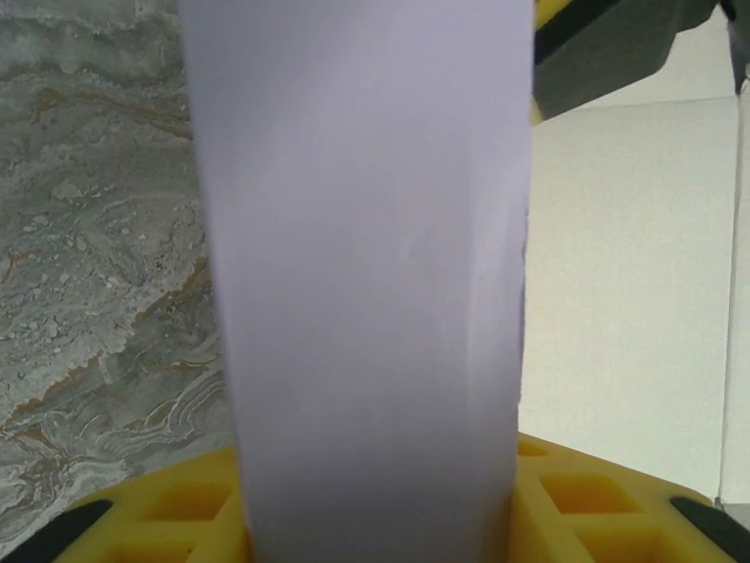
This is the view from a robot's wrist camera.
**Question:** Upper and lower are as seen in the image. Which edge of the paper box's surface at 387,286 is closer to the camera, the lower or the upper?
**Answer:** upper

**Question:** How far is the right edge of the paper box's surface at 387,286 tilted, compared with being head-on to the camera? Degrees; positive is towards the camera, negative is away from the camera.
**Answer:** -6

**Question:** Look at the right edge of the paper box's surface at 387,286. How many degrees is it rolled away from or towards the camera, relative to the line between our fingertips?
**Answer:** 6° away

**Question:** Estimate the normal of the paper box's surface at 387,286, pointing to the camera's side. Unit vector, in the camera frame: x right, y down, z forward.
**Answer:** (0.07, 0.18, -0.98)

